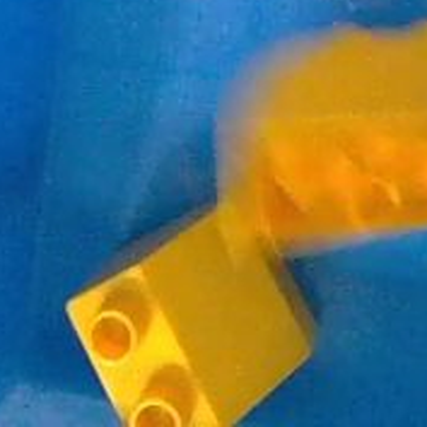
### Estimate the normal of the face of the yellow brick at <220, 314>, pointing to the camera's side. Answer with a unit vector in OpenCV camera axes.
(0.50, -0.13, -0.85)

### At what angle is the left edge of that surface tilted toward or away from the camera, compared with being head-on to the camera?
toward the camera by 31°

